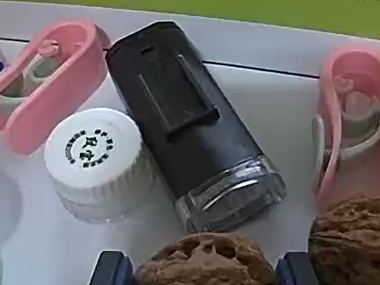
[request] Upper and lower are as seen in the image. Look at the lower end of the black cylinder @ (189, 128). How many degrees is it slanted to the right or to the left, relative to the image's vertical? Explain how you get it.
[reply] Ends: lower (243, 227); upper (136, 28)
Result: To the right by 28°
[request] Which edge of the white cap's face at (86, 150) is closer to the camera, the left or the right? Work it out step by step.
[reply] Normal (right, down, forward): (-0.11, -0.59, -0.80)
Result: The right edge
